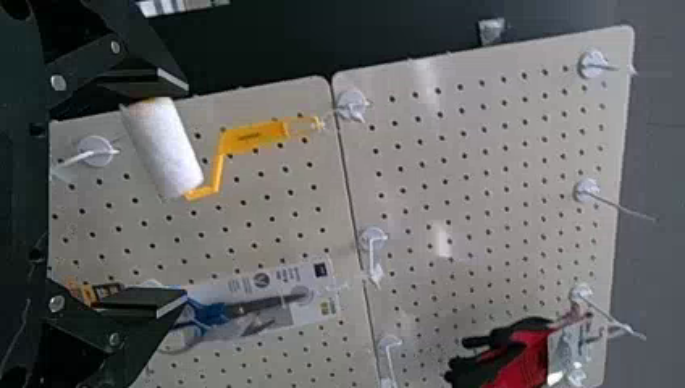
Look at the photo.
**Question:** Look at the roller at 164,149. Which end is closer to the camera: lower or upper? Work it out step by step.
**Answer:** Ends: lower 184,194; upper 141,101
Axis, upper to lower (right, down, forward): x=0.20, y=0.87, z=0.45
Result: Upper.

